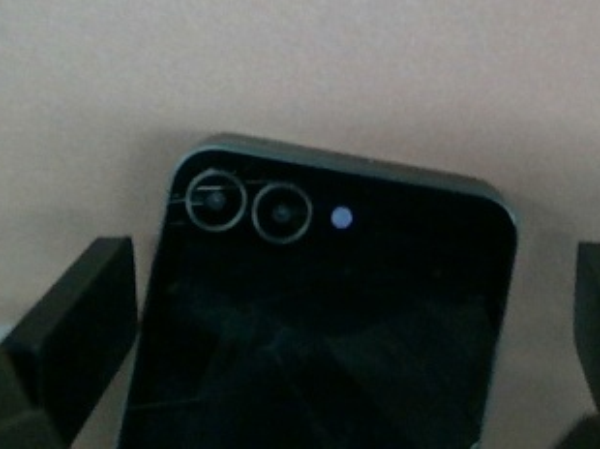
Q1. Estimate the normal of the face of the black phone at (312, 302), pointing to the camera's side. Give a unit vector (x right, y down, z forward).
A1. (-0.09, 0.23, -0.97)

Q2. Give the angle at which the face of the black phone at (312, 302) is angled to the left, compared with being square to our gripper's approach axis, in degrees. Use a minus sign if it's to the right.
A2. -3

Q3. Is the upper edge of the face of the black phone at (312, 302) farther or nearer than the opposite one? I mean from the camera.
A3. Nearer

